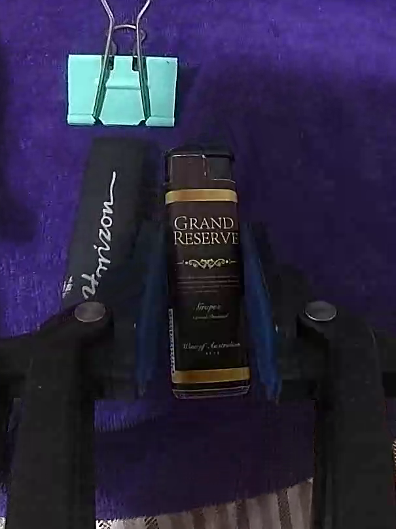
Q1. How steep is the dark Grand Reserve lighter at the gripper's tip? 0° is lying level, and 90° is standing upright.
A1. 1°

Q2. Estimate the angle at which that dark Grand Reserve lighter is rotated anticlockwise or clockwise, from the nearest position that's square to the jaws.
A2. 3° anticlockwise

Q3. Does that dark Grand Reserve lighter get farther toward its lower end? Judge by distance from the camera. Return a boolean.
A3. False

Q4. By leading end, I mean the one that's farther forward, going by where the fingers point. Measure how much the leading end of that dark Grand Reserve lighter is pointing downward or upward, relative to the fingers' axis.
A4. 46° upward

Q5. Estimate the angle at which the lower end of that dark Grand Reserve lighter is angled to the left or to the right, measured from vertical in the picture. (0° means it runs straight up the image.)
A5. 2° to the right

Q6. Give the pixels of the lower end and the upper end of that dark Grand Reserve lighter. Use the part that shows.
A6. x=210, y=396 and x=201, y=146

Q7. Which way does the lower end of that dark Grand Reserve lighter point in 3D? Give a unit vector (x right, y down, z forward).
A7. [0.03, 0.99, -0.17]

